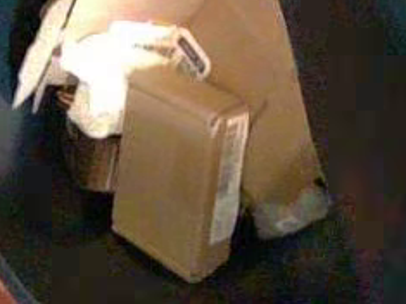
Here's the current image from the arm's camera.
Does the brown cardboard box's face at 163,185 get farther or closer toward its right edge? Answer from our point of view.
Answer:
Closer
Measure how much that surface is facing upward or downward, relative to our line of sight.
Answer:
11° down
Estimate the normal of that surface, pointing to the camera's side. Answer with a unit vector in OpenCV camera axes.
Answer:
(-0.37, 0.14, -0.92)
